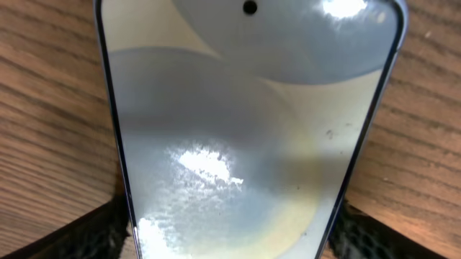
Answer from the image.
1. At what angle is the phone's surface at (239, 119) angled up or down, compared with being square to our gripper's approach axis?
1 degree down
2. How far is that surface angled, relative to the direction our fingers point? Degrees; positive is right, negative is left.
-2
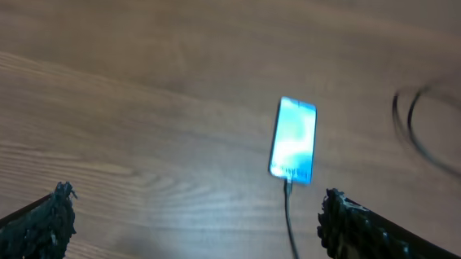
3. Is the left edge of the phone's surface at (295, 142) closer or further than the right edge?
Closer
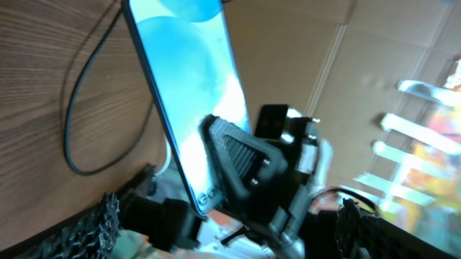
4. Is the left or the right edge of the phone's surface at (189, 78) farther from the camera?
The right edge
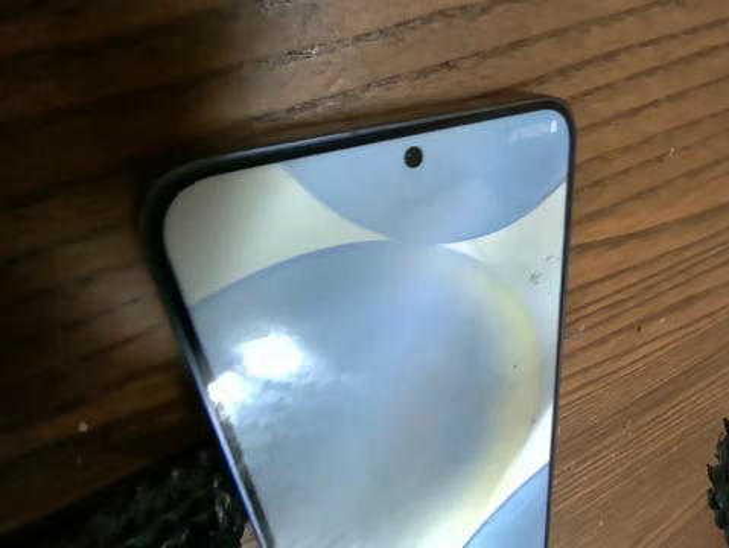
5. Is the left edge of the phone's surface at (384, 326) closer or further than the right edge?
Closer
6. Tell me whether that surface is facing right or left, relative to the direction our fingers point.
Right
